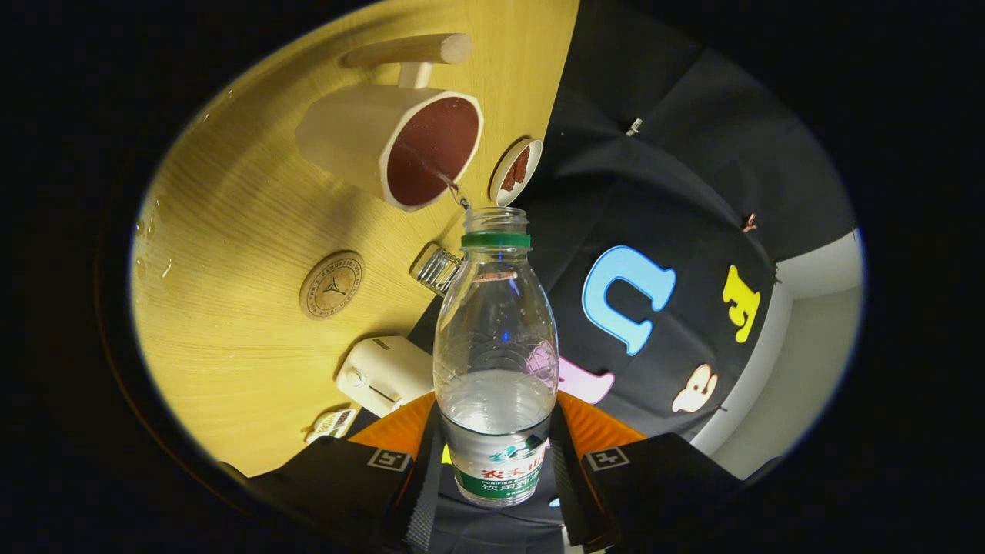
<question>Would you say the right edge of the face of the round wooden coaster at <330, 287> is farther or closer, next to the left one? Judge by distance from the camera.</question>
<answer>Farther.</answer>
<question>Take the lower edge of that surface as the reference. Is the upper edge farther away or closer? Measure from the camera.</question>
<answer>Closer.</answer>
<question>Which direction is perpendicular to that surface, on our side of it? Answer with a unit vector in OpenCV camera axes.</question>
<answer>(0.87, 0.46, -0.16)</answer>
